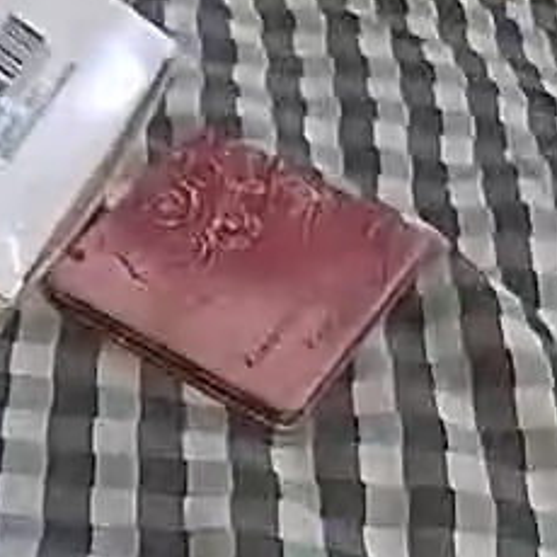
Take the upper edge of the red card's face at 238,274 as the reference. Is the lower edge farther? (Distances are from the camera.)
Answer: No
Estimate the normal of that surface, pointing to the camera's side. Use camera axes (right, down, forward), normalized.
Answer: (0.13, -0.70, -0.70)
